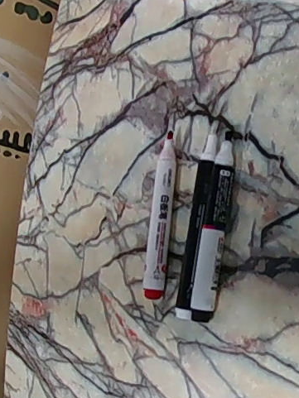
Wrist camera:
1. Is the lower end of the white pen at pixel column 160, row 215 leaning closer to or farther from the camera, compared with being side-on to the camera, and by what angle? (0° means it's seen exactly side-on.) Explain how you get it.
Ends: lower column 152, row 299; upper column 170, row 131
Axis, upper to lower (right, down, forward): (-0.11, 0.98, -0.19)
Result: Closer to the camera by 9 degrees
